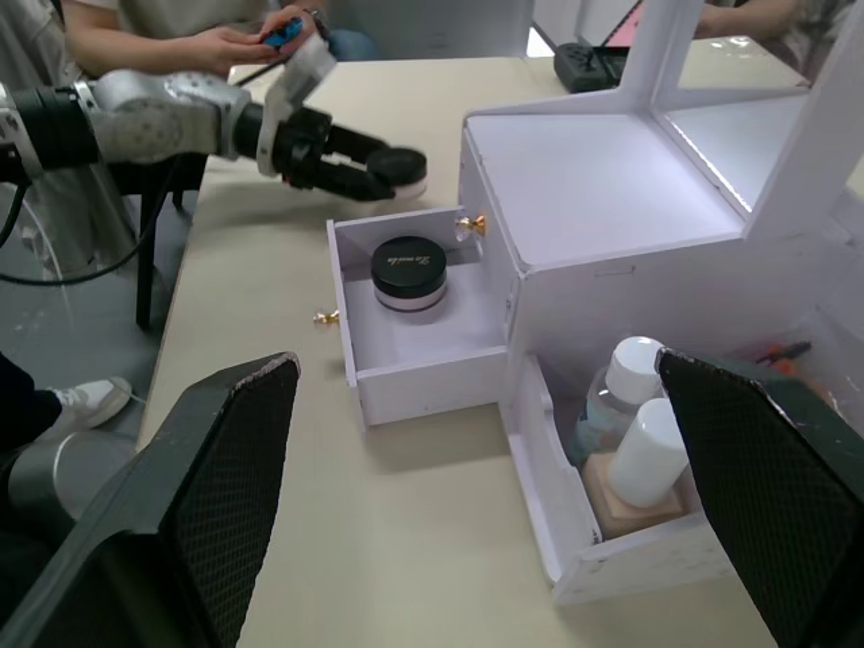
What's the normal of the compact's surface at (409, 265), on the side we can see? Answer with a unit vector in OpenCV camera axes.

x=-0.03, y=-0.61, z=-0.79

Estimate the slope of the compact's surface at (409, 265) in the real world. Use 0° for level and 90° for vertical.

5 deg

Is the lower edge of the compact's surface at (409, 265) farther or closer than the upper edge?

closer

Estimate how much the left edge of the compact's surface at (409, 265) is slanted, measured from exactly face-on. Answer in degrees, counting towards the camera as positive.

-5

